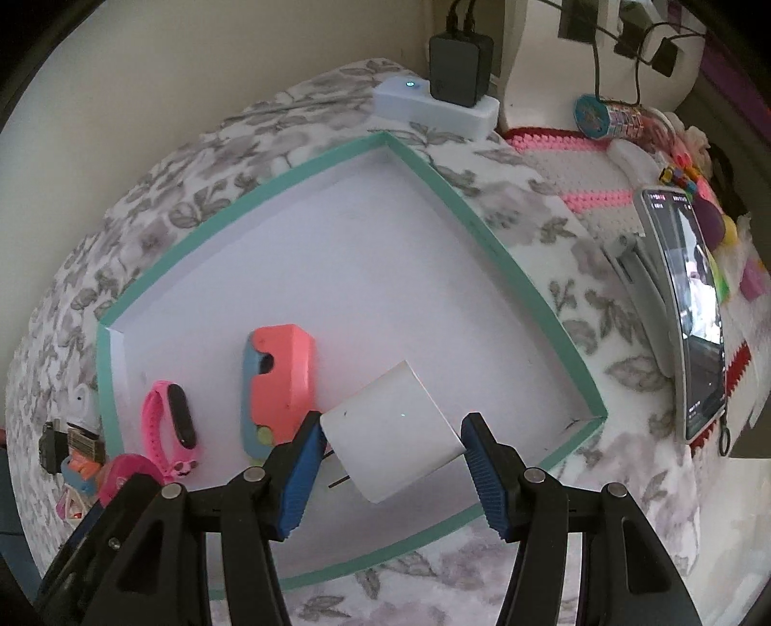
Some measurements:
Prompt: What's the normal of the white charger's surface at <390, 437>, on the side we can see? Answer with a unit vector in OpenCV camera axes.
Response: (-0.18, -0.29, -0.94)

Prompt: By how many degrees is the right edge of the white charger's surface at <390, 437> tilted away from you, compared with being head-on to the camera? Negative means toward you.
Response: -9

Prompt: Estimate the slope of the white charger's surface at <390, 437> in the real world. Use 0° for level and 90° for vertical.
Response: 6 degrees.

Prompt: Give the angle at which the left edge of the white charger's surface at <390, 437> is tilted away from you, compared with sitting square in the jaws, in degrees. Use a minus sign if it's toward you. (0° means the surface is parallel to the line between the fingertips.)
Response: 9

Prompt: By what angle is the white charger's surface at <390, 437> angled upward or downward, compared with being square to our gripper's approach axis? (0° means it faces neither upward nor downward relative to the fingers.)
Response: Up by 27 degrees.

